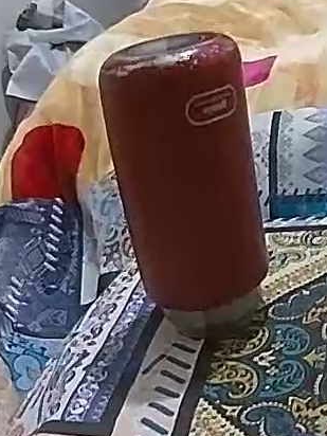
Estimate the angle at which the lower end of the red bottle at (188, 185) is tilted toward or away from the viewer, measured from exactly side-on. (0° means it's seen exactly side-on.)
22 deg away
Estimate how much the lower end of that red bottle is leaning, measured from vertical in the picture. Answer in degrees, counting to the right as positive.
9
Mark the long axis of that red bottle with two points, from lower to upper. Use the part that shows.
(217, 334) and (169, 35)
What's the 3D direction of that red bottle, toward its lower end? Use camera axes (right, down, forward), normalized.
[0.19, 0.90, 0.40]
